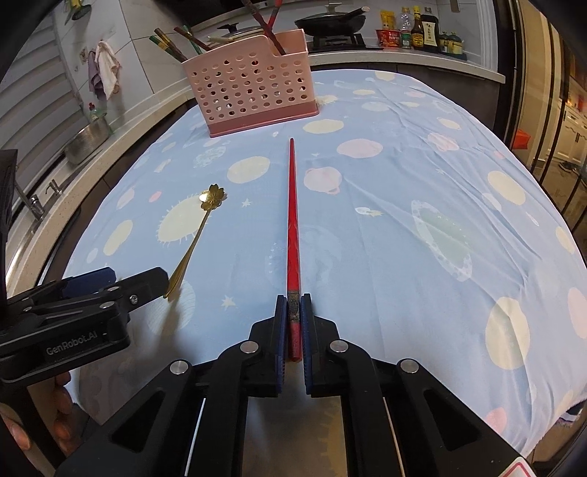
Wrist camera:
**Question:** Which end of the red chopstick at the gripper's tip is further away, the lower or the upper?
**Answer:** The upper end

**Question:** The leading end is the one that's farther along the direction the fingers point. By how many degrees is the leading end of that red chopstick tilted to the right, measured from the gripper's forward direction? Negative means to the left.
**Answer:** -1

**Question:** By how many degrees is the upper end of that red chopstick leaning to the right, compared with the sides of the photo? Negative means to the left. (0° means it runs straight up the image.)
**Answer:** -1

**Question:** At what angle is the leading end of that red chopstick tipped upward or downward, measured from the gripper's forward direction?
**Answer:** Upward by 35 degrees

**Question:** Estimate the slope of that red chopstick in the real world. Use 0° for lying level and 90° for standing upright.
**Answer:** 2 degrees

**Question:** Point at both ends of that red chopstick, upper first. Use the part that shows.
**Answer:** (291, 138) and (295, 362)

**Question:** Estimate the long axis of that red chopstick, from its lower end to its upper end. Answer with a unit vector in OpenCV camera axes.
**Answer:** [-0.01, -0.74, 0.67]

